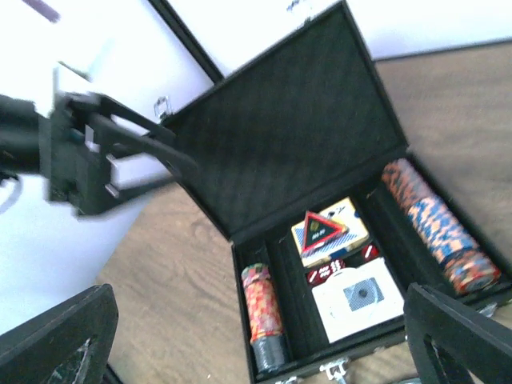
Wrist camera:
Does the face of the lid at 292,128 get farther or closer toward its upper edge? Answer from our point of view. closer
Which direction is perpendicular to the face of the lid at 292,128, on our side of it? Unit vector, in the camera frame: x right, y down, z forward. x=-0.01, y=0.46, z=-0.89
